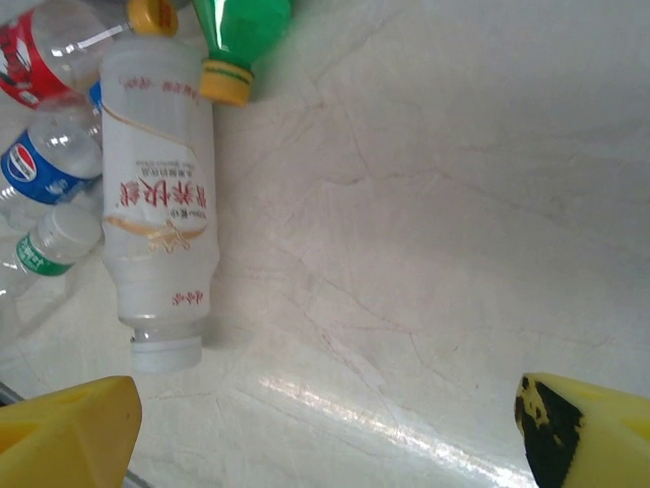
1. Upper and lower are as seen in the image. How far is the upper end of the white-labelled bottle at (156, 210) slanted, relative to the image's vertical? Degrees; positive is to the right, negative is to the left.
-6
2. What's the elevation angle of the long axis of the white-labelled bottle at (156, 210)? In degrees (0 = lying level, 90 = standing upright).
5°
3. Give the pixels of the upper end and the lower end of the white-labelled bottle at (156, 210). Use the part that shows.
(140, 37) and (172, 370)
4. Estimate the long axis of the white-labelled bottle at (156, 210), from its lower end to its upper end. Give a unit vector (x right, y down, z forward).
(-0.12, -0.99, 0.05)
